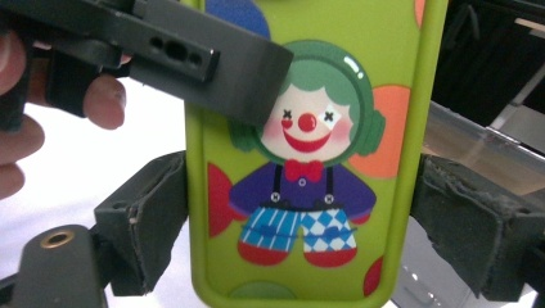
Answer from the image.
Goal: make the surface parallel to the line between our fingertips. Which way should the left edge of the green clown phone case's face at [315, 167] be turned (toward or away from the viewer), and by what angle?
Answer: turn it 2 degrees toward the viewer
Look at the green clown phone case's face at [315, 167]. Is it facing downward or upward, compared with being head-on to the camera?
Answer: downward
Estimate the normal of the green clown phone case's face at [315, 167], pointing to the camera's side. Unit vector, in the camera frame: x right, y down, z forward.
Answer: (-0.02, 0.18, -0.98)
